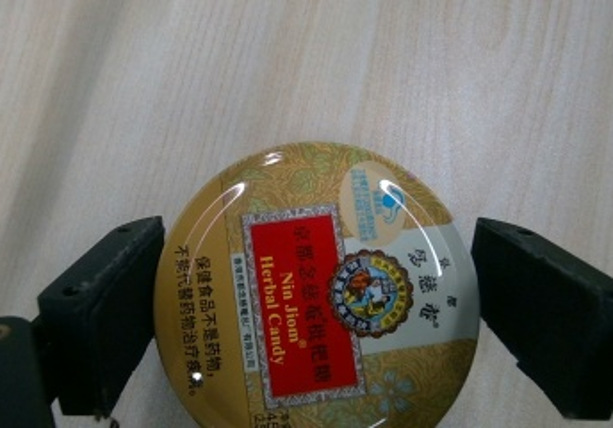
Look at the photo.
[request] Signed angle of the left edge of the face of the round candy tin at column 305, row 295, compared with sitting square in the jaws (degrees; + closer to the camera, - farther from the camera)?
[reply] 1
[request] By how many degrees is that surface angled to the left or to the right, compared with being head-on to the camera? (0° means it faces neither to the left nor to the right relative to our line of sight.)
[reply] to the right by 4 deg
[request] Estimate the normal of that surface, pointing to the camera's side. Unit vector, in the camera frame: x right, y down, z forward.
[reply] (0.07, -0.14, -0.99)
